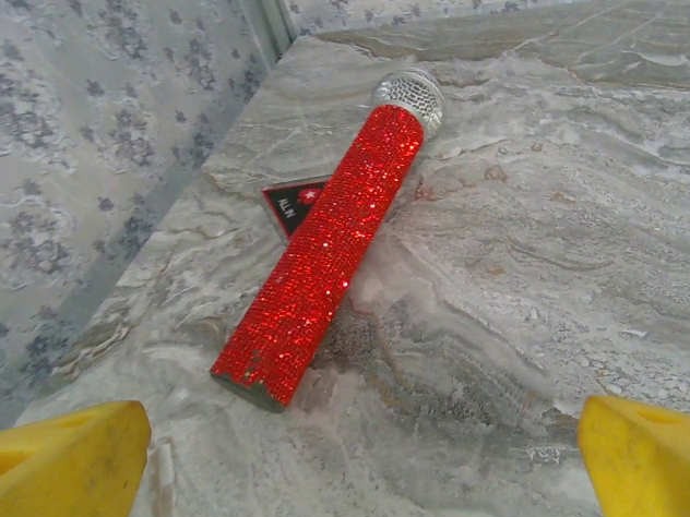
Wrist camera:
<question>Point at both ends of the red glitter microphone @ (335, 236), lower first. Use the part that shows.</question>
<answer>(247, 397) and (425, 71)</answer>
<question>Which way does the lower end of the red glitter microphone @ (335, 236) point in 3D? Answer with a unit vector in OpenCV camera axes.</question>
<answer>x=-0.41, y=0.79, z=-0.45</answer>
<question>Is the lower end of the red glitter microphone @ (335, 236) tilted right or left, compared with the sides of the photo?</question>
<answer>left</answer>
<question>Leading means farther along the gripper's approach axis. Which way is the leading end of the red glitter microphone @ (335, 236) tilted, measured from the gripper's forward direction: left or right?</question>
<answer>right</answer>
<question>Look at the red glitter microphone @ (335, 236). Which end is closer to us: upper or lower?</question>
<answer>lower</answer>
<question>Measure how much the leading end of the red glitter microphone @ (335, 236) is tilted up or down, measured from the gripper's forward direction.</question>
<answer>up by 34 degrees</answer>
